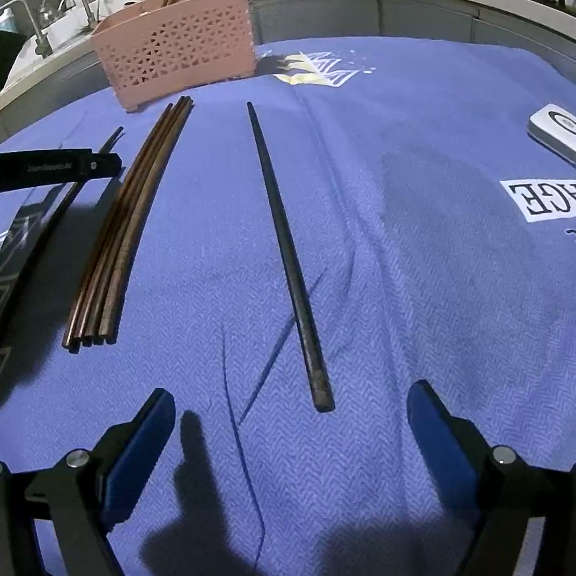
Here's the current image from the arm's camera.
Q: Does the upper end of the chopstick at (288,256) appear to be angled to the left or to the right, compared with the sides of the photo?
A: to the left
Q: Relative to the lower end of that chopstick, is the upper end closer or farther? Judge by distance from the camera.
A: farther
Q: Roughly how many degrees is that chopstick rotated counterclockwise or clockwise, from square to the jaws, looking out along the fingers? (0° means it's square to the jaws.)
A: counterclockwise by 15°
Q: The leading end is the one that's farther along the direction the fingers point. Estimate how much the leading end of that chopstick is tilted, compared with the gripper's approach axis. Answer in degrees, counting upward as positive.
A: 45
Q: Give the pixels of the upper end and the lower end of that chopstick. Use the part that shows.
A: (250,101) and (325,412)
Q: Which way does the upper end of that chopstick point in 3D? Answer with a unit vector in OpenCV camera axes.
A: [-0.18, -0.82, 0.54]
